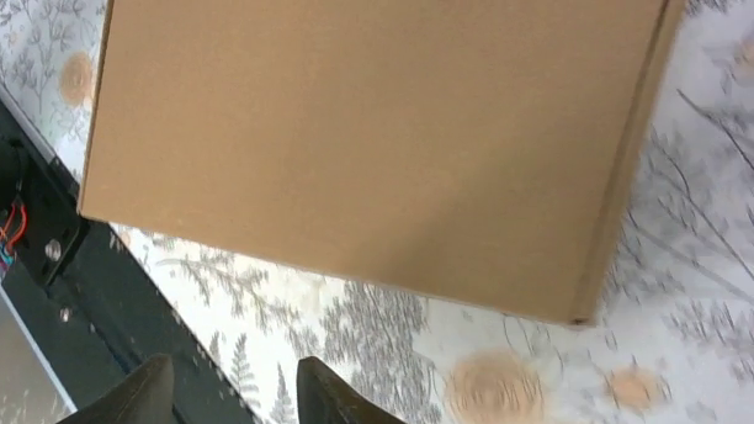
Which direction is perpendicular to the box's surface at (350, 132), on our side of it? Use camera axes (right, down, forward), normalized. x=-0.30, y=-0.08, z=-0.95
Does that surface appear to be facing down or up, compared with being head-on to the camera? Up.
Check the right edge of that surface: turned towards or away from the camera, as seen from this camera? Towards.
